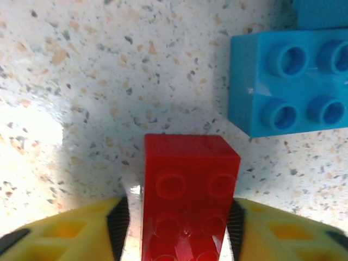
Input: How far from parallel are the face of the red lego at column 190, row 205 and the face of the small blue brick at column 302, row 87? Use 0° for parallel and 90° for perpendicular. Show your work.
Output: Normal (right, down, forward): [0.12, 0.35, -0.93]
Other normal: [0.09, 0.35, -0.93]
Result: 2 degrees
